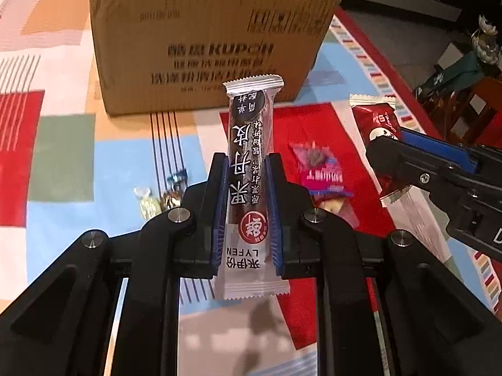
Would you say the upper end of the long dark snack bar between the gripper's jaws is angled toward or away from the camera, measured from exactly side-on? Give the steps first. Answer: Ends: upper x=251, y=74; lower x=243, y=299
Axis, lower to upper (right, down, forward): x=0.03, y=-0.97, z=0.26
Result: Away
